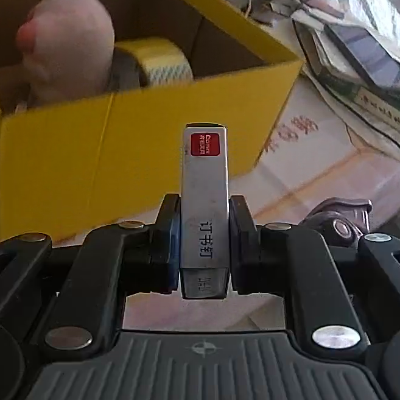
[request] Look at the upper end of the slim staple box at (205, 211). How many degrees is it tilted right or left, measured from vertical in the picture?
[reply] 0°
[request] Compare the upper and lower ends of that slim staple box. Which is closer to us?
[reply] lower
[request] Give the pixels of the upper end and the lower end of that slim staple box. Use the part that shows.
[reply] (205, 123) and (204, 299)
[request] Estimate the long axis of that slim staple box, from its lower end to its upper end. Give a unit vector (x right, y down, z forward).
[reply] x=0.01, y=-0.89, z=0.45
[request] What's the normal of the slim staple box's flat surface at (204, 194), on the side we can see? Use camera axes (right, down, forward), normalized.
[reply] x=-0.04, y=-0.48, z=-0.88
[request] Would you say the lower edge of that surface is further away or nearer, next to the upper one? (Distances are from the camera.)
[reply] nearer
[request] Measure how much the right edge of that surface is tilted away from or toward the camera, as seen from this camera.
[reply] toward by 2°
